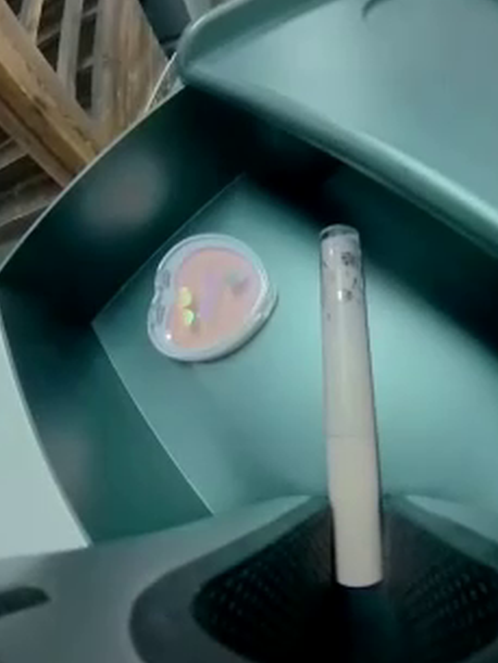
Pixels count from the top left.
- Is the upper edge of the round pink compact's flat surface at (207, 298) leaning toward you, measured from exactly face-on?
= no
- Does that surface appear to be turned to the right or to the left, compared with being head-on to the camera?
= to the left
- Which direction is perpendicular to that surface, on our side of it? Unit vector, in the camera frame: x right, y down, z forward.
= [-0.36, -0.24, -0.90]
